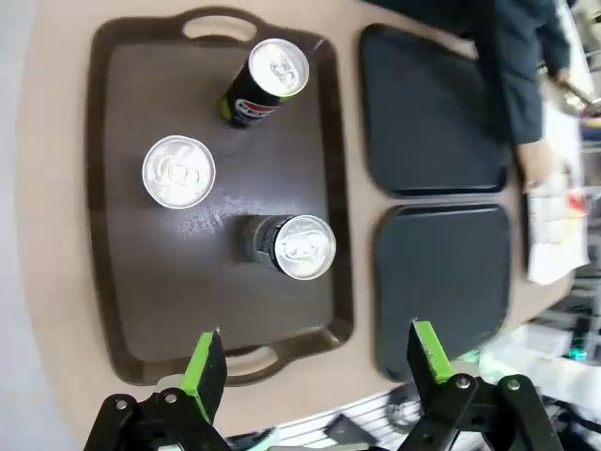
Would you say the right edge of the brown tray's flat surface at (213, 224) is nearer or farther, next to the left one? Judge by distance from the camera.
Farther.
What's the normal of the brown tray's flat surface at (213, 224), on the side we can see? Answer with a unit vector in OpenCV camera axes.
(0.42, 0.04, -0.91)
